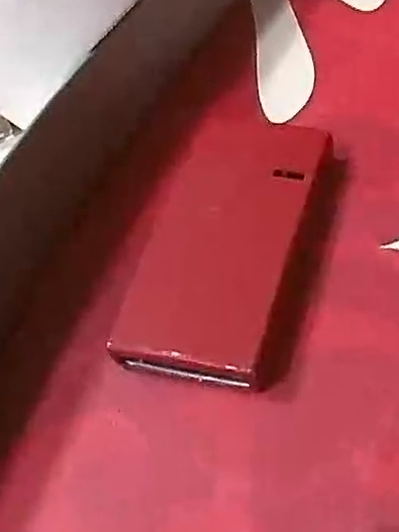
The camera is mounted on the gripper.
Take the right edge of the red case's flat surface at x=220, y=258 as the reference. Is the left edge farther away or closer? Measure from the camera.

farther away

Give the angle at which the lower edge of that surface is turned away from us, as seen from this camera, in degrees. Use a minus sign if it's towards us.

-35

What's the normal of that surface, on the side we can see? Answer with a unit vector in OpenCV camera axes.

[-0.21, -0.55, -0.81]

